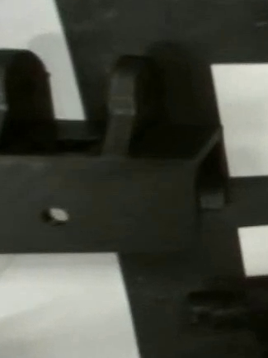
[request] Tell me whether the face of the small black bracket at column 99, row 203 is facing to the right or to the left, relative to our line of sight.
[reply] left
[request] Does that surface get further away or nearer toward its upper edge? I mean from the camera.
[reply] nearer
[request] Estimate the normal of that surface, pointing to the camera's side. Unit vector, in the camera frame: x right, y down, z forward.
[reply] [-0.33, 0.39, -0.86]
